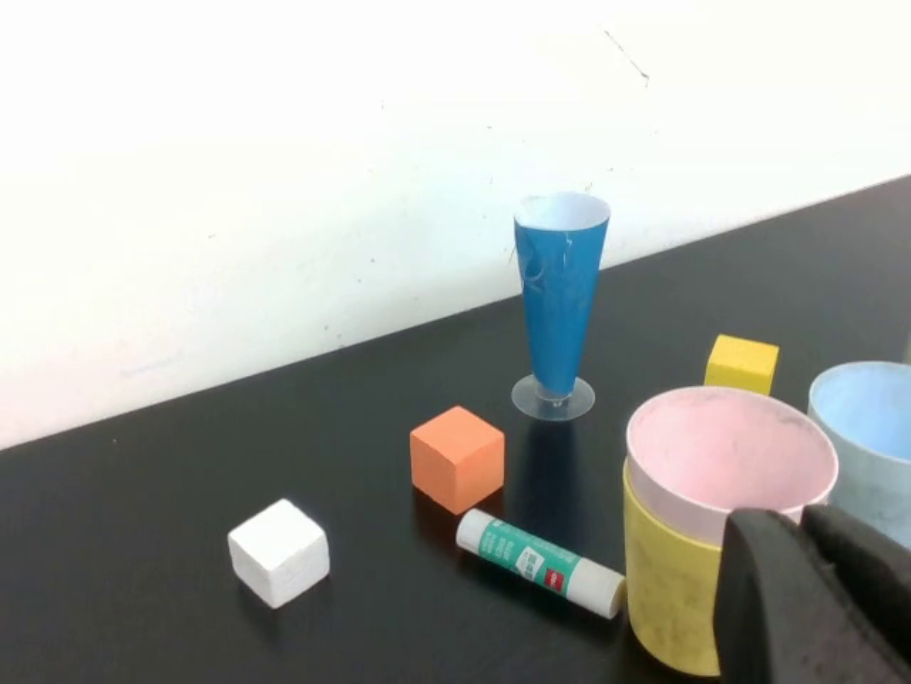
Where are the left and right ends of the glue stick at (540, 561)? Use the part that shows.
(460, 521) and (623, 603)
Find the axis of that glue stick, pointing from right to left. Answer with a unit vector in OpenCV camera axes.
x=-0.81, y=-0.30, z=0.51
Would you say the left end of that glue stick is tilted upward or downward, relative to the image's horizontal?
Up.
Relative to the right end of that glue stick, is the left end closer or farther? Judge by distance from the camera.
Farther.
